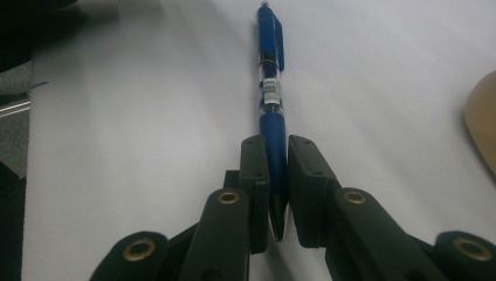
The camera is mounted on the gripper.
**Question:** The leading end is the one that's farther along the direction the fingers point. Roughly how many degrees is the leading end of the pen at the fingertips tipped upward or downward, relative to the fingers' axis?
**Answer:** Upward by 40°.

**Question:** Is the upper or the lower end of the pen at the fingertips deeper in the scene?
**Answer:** The upper end.

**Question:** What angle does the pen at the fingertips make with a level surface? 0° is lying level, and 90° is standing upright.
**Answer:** 1°.

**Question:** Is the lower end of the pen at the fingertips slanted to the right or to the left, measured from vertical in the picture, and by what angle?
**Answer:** To the right by 3°.

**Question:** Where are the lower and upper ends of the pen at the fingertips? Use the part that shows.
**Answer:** 279,240 and 267,2

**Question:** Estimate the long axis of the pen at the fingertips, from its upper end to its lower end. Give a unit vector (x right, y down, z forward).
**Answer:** [-0.01, 0.84, -0.54]

